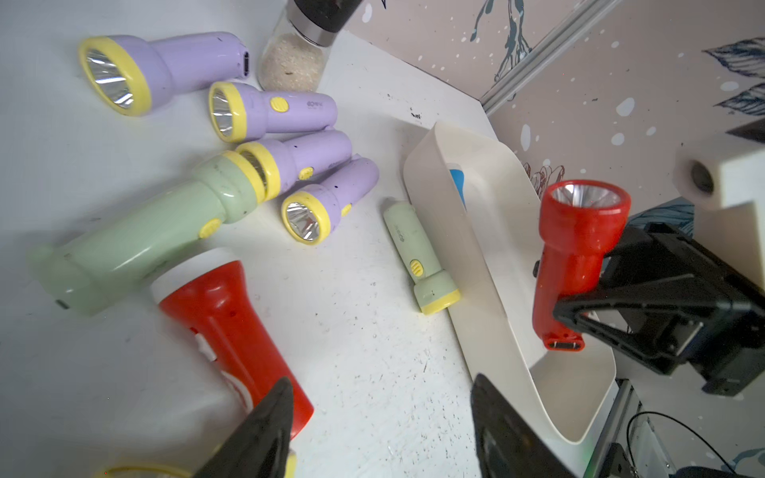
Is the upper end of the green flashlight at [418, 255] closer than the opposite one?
No.
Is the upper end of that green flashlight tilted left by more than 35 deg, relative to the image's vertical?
No.
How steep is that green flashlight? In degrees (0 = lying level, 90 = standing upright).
5 deg.
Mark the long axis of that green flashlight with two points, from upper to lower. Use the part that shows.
[393, 204] and [444, 308]
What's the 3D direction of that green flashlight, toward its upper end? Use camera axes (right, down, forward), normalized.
(-0.43, -0.87, 0.26)
